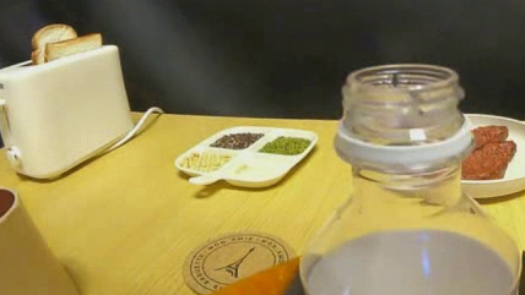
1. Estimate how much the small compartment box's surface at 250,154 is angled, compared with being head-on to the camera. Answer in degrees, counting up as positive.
66
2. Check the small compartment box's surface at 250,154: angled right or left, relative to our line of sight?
left
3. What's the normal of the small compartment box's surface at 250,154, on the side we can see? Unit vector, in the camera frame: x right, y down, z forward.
(-0.13, -0.91, -0.40)
